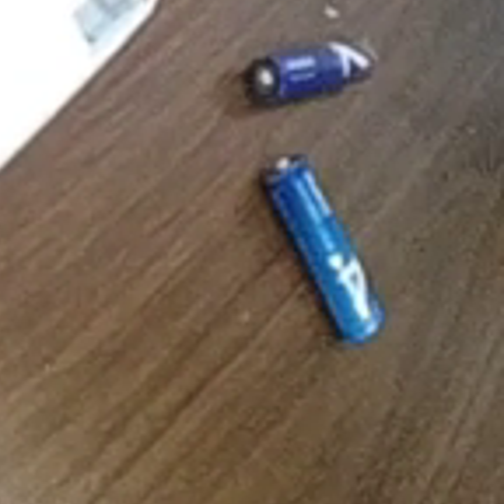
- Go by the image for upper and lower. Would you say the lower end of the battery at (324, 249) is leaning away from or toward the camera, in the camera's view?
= away
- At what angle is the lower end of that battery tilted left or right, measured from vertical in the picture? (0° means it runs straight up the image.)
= right by 27°
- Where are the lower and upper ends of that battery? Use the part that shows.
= (369, 339) and (277, 161)
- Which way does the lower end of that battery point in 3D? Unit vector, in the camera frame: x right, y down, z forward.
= [0.49, 0.84, 0.25]
